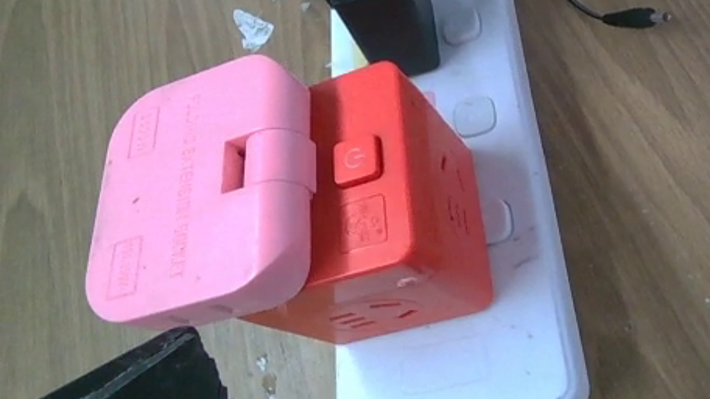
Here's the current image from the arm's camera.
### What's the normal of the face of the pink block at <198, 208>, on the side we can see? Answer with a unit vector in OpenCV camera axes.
(-0.44, -0.35, -0.83)

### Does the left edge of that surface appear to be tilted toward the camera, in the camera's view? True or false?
False.

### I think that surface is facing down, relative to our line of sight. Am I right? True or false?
False.

